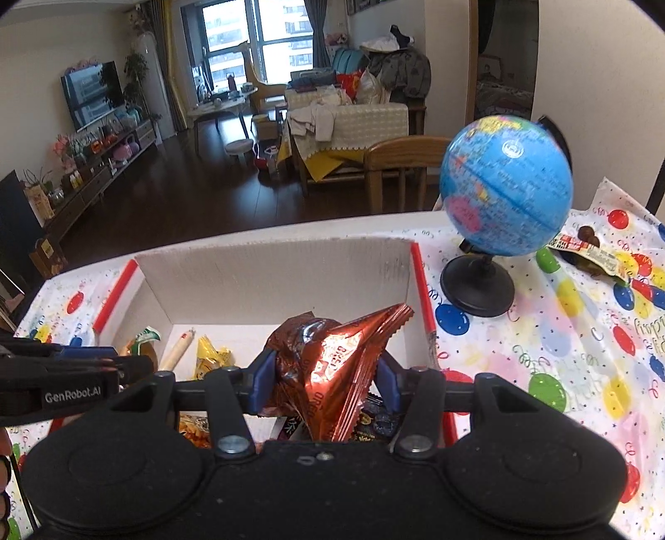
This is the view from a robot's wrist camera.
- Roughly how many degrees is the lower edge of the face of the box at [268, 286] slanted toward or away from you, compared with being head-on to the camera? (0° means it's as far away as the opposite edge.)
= 43 degrees away
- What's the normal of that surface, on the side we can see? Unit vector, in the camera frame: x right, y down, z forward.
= (-0.02, 0.63, -0.78)
